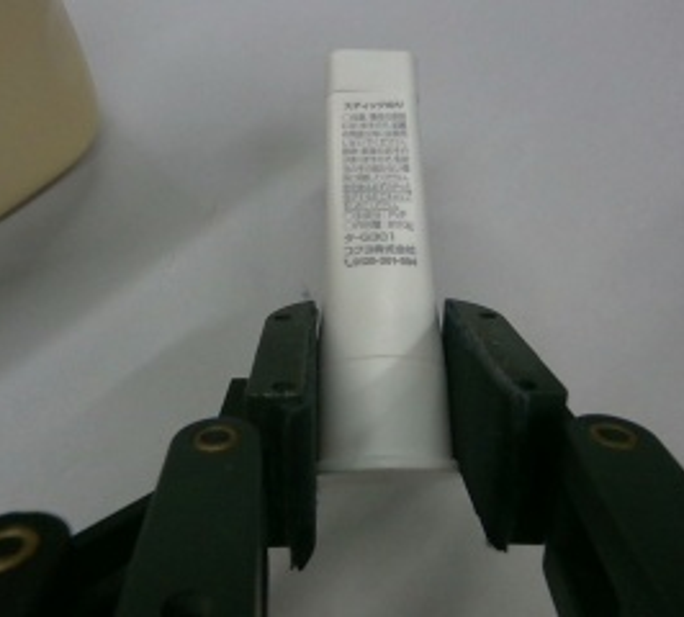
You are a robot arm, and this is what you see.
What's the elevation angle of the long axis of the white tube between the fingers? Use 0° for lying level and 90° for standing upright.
4 degrees
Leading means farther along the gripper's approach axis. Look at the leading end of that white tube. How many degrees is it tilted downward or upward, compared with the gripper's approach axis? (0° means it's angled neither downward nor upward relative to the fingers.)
up by 52 degrees
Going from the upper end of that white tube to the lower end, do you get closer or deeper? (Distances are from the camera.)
closer
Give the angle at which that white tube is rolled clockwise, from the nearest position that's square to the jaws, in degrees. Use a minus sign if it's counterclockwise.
-1
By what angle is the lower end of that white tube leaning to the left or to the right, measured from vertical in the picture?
right by 3 degrees
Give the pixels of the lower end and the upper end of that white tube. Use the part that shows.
x=388, y=469 and x=369, y=50
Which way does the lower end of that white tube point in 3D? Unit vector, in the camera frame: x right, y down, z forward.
[0.02, 0.94, -0.34]
